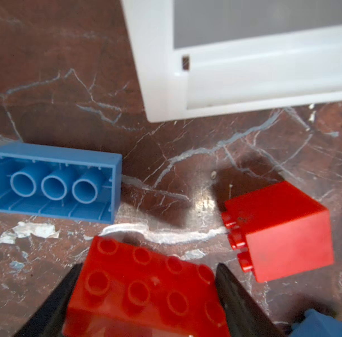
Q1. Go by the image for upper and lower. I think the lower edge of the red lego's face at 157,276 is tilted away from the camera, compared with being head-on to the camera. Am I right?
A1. No.

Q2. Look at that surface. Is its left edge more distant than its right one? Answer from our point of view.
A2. No.

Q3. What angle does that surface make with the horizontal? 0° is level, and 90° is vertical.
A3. 80 degrees.

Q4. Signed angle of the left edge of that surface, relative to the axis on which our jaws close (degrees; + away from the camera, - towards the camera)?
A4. -18

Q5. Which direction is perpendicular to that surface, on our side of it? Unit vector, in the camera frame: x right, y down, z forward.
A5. (0.36, -0.81, -0.46)

